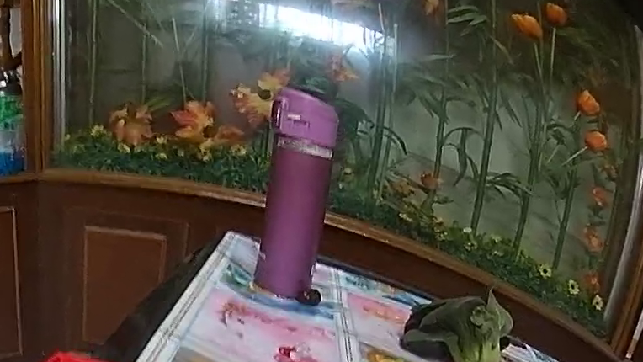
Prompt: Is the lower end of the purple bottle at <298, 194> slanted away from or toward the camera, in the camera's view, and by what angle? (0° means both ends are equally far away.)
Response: away by 7°

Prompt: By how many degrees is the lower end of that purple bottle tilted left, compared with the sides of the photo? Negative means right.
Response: 9

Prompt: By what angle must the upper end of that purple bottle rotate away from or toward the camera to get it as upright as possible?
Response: turn it away from the camera by 2°

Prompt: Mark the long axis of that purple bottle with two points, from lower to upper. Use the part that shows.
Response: <278, 295> and <312, 93>

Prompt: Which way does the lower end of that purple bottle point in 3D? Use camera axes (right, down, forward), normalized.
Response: (-0.23, 0.97, 0.08)

